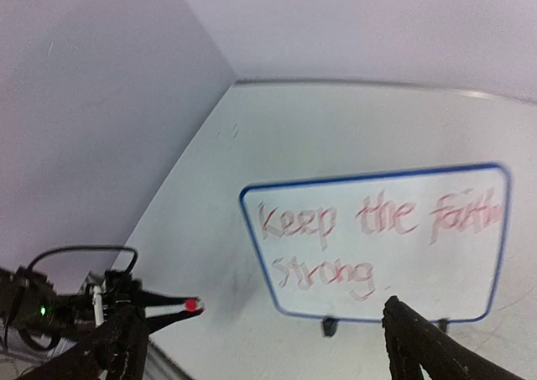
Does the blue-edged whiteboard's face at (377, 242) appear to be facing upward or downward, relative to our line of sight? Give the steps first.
Normal (right, down, forward): [-0.42, 0.42, -0.81]
Result: down
